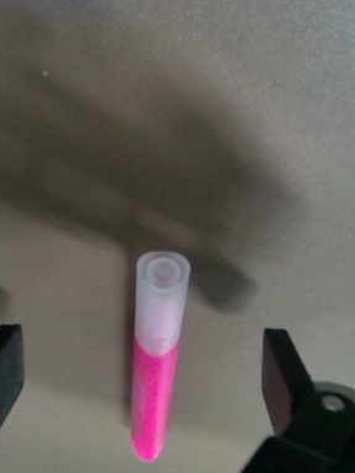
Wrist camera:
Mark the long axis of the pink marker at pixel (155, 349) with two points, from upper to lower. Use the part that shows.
(162, 251) and (147, 461)
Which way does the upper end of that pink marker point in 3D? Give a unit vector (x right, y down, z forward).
x=0.07, y=-0.71, z=-0.70
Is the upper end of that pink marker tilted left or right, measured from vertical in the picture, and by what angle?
4 degrees right
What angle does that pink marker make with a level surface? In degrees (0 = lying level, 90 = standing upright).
3 degrees
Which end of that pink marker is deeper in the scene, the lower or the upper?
The lower end
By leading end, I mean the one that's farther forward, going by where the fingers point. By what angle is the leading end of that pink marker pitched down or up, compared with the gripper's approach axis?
57 degrees down
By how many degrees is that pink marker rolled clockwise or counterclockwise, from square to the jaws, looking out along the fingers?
6 degrees clockwise
